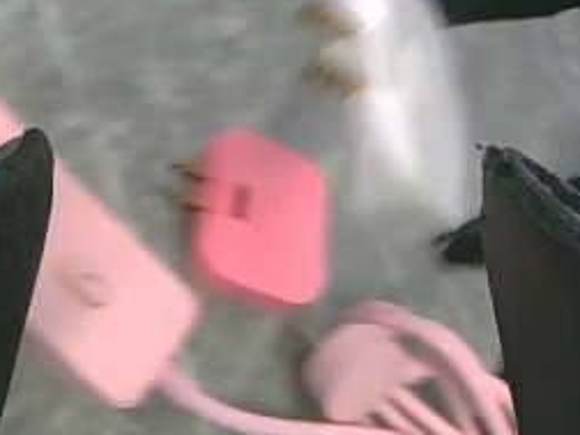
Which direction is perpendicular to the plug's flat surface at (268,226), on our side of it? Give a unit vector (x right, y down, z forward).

[0.60, -0.30, -0.74]

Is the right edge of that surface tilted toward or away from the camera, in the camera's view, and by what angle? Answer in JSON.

{"direction": "away", "degrees": 38}

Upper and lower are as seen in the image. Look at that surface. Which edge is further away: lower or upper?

The upper edge

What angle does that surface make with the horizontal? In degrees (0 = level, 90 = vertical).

2 deg

